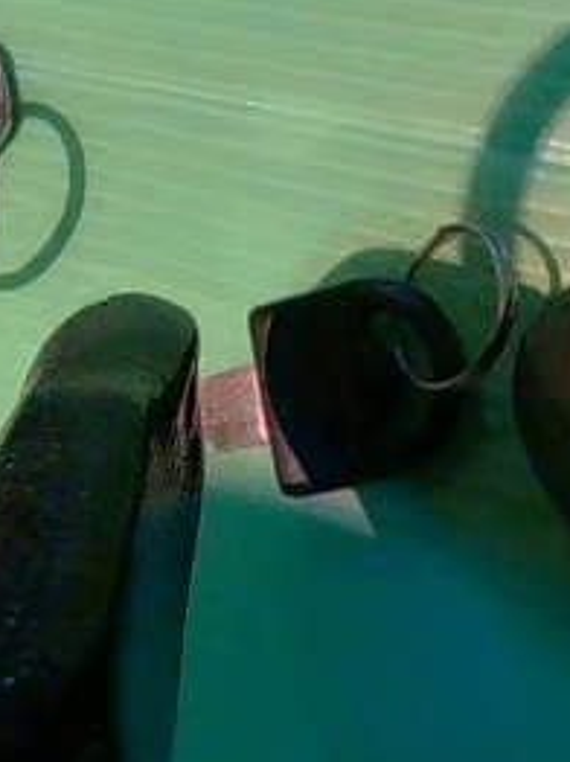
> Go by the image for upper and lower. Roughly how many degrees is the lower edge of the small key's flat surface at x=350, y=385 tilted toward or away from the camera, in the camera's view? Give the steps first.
Normal (right, down, forward): x=-0.03, y=-0.06, z=-1.00
Result: 3 deg toward the camera
